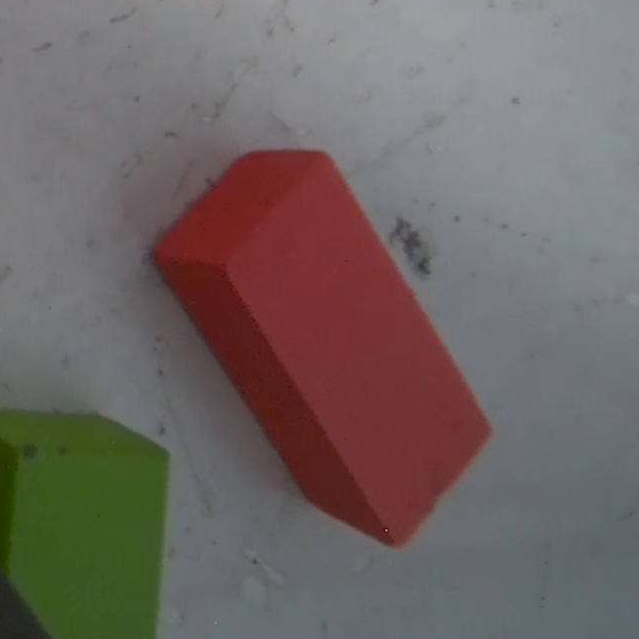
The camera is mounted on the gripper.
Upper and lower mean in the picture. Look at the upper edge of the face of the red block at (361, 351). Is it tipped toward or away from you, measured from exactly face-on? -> Toward
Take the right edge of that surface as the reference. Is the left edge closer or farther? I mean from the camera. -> Closer
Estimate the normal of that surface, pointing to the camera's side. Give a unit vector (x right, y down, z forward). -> (0.78, 0.16, -0.61)
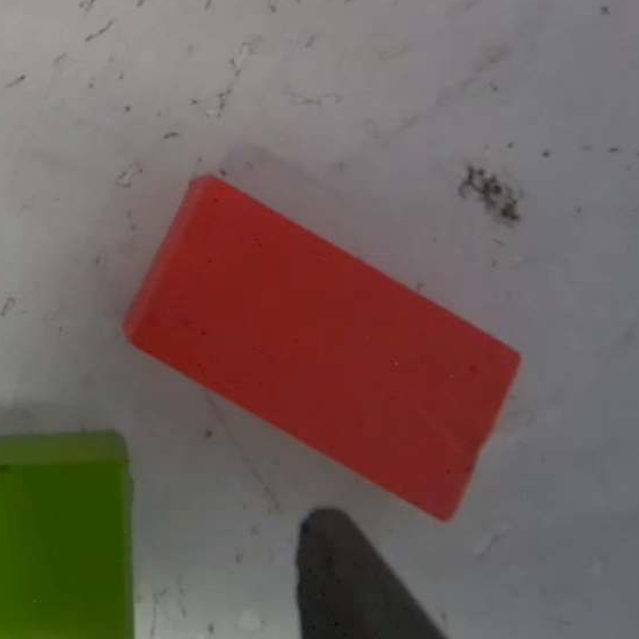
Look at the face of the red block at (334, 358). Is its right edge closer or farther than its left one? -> Farther
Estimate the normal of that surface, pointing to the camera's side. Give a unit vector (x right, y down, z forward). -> (0.30, 0.16, -0.94)
